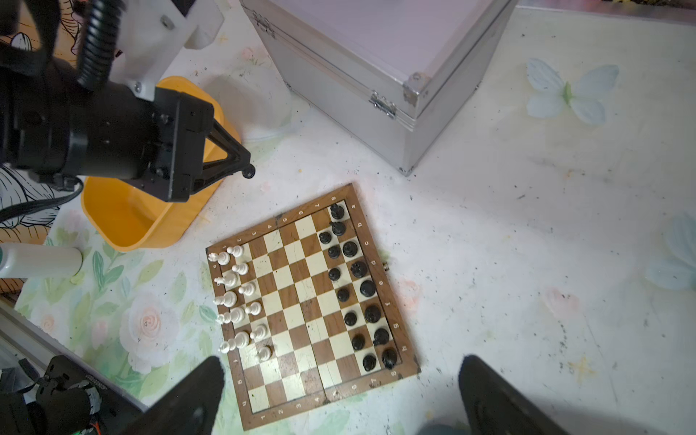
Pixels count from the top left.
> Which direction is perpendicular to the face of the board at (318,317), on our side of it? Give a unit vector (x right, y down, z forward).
(-0.17, -0.22, -0.96)
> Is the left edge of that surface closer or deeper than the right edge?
deeper
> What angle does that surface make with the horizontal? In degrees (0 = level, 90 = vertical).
0°
